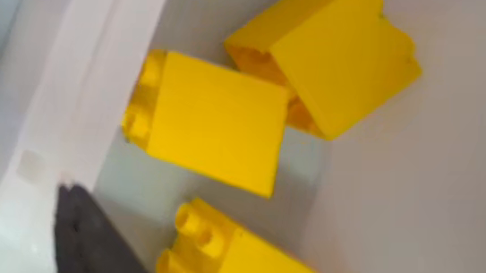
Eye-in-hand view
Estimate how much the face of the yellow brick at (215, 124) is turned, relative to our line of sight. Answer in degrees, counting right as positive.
21

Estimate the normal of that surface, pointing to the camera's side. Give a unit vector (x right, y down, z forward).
[0.39, 0.16, -0.91]

